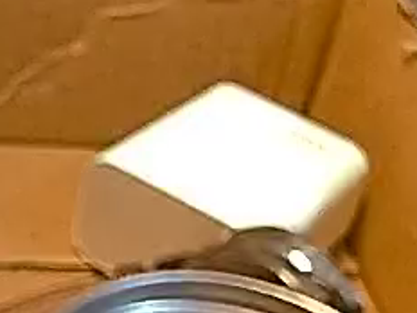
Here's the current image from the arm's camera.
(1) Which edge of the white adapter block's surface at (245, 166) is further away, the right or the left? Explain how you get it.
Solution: Normal (right, down, forward): (0.25, -0.83, -0.50)
Result: Right
